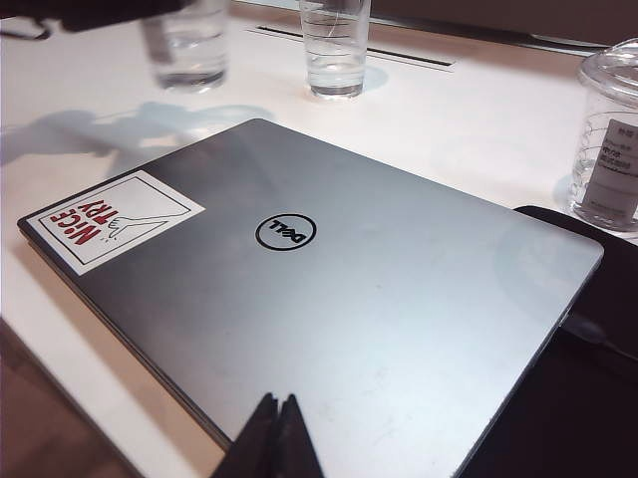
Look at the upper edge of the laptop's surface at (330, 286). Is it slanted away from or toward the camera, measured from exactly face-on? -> away from the camera
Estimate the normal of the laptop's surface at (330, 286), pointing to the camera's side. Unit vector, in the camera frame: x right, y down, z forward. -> (-0.05, -0.78, -0.62)
